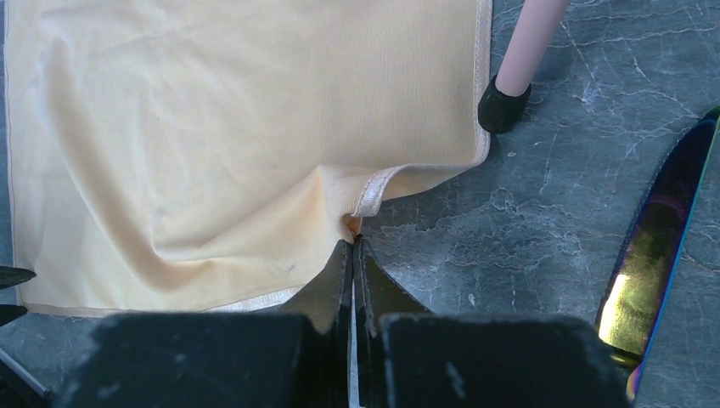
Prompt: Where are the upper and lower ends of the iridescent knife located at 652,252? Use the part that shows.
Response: 707,106 and 603,386

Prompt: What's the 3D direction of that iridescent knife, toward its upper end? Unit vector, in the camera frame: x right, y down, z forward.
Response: [0.26, -0.96, -0.10]

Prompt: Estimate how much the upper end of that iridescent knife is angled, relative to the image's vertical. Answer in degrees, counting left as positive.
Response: -20

